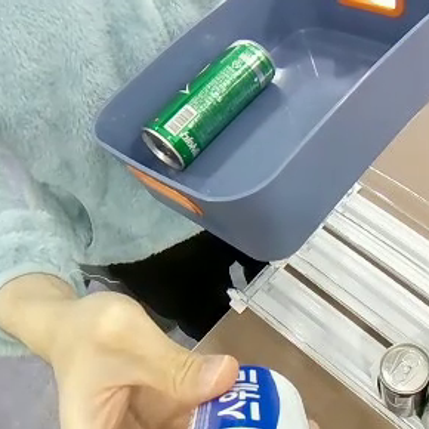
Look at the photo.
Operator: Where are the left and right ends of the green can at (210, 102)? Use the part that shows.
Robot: (156, 155) and (265, 51)
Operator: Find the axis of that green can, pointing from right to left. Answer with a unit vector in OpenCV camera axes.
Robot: x=-0.65, y=0.72, z=-0.24
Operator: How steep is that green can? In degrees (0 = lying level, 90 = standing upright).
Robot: 1 degree.
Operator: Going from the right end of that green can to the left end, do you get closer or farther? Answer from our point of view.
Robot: Closer.
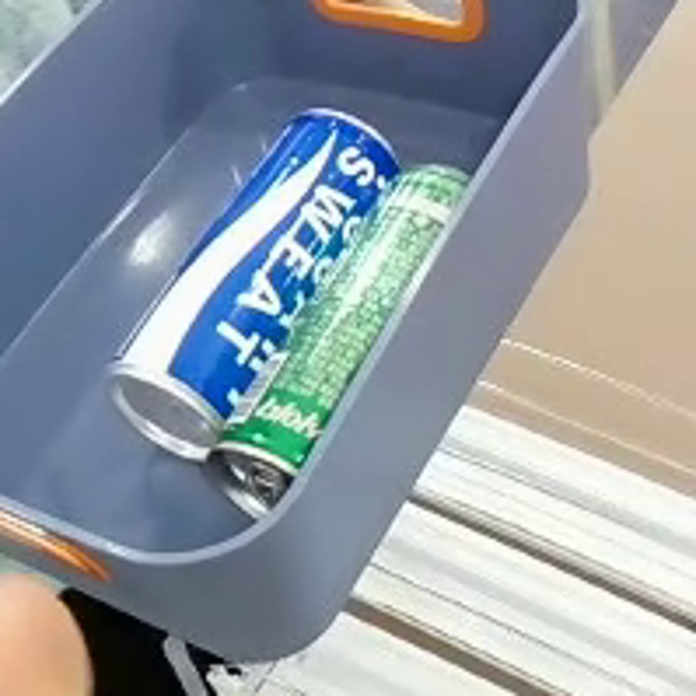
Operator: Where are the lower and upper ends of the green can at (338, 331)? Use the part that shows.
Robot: (230, 501) and (448, 163)
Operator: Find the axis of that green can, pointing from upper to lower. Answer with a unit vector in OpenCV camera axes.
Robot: x=-0.47, y=0.75, z=-0.46
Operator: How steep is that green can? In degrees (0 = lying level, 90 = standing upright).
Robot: 1 degree.
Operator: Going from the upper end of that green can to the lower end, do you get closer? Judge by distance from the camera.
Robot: Yes.
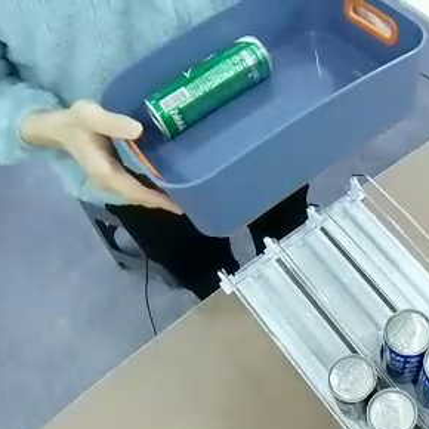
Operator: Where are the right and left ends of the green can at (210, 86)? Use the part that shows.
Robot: (267, 51) and (154, 122)
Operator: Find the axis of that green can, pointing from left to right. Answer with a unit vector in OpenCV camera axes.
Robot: x=0.80, y=-0.58, z=0.11
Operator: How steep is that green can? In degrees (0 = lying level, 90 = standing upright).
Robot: 0 degrees.
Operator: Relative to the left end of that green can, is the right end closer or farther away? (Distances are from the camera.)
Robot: Farther away.
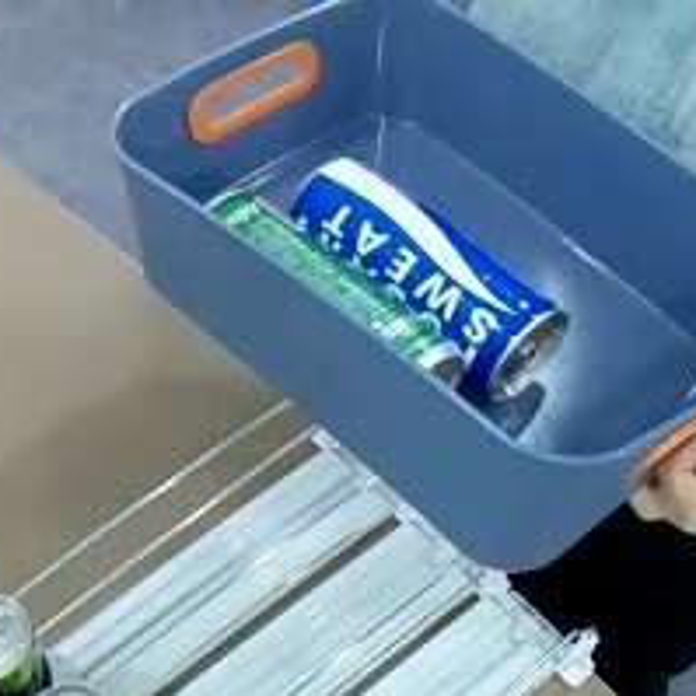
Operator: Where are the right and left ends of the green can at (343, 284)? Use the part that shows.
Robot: (465, 375) and (217, 196)
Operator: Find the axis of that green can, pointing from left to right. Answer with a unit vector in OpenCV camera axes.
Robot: x=0.75, y=0.58, z=-0.32
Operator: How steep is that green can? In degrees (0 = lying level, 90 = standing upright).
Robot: 4 degrees.
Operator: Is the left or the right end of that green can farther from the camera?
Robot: The left end.
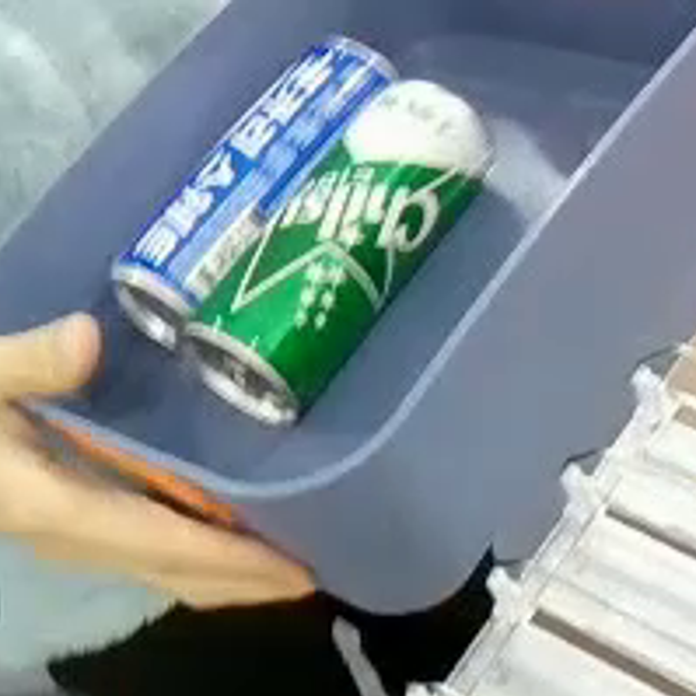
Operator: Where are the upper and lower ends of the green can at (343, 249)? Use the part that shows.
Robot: (461, 100) and (230, 402)
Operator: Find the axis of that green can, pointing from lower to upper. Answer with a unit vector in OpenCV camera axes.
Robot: x=0.55, y=-0.78, z=0.31
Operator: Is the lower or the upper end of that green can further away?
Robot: The upper end.
